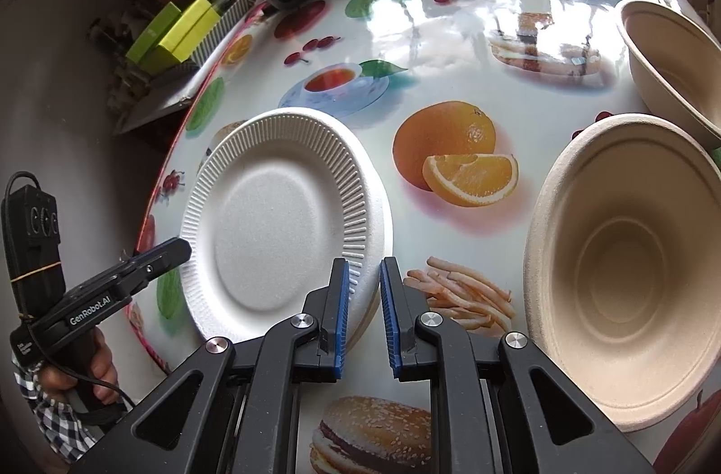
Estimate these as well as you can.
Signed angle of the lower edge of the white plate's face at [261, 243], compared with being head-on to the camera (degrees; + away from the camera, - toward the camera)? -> -12
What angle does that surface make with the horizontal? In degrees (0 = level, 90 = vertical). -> 6 deg
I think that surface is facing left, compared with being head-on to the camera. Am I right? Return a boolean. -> true
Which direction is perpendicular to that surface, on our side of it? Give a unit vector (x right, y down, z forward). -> [-0.38, -0.15, -0.91]
